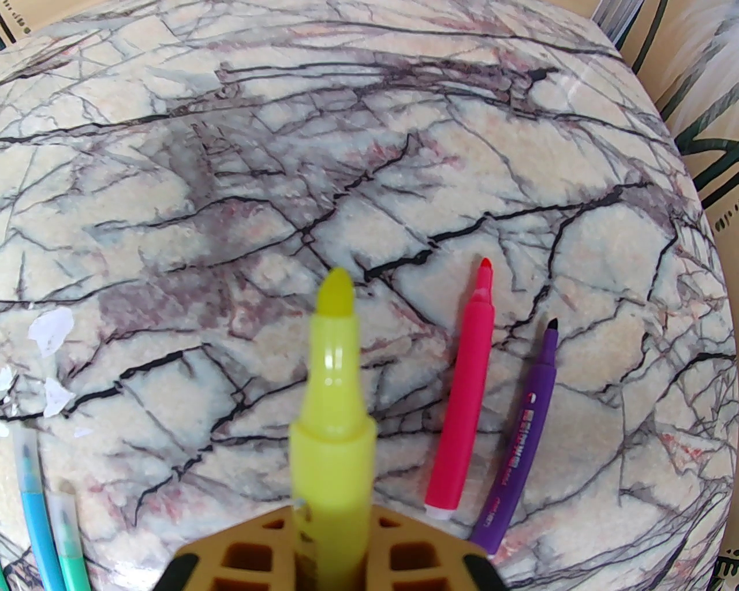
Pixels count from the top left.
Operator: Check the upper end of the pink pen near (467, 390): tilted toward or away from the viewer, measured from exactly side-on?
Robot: Away.
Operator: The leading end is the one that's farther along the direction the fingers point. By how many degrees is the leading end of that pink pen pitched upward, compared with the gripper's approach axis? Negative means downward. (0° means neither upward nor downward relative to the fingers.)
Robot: 45
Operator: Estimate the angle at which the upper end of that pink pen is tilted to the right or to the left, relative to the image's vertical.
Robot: Right by 11°.
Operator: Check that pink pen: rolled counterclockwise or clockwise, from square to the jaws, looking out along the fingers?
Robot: CW.
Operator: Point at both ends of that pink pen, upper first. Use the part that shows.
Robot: (485, 258) and (436, 519)
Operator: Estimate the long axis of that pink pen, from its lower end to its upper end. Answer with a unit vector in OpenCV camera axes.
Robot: x=0.21, y=-0.92, z=0.32
